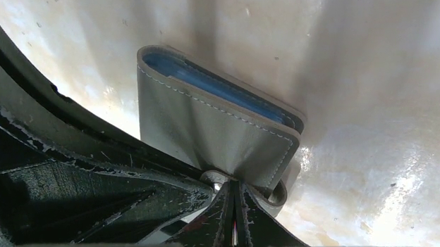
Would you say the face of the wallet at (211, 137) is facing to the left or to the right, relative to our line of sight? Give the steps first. Normal (right, down, forward): (-0.42, 0.60, -0.69)
Result: left
